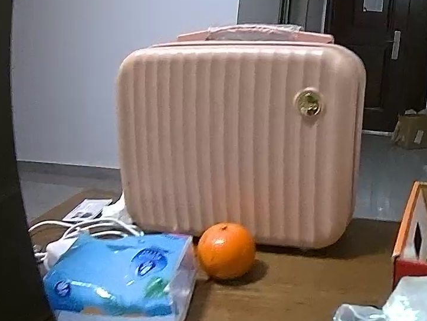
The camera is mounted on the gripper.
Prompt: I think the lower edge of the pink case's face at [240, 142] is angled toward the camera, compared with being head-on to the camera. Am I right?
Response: no

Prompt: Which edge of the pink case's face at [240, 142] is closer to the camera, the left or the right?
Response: right

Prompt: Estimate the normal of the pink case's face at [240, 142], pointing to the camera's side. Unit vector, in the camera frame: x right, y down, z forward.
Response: [-0.40, 0.25, -0.88]

